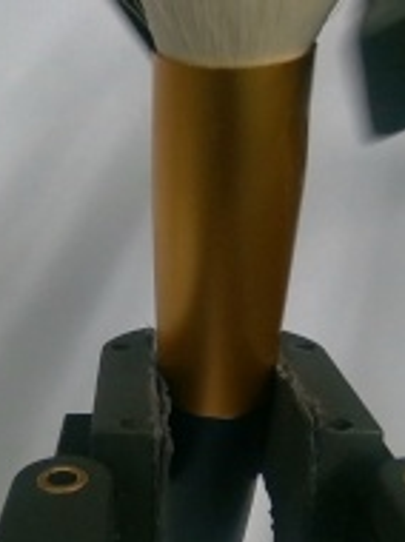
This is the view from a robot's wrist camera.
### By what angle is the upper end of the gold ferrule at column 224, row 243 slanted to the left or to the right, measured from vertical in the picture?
Right by 3 degrees.

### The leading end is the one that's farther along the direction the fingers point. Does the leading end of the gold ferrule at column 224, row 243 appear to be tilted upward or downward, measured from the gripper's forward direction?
Down.

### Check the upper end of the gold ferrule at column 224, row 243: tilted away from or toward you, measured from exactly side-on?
Toward.

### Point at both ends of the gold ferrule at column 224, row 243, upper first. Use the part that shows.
column 235, row 53 and column 214, row 417

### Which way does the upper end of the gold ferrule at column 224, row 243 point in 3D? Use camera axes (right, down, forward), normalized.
x=0.03, y=-0.89, z=-0.45

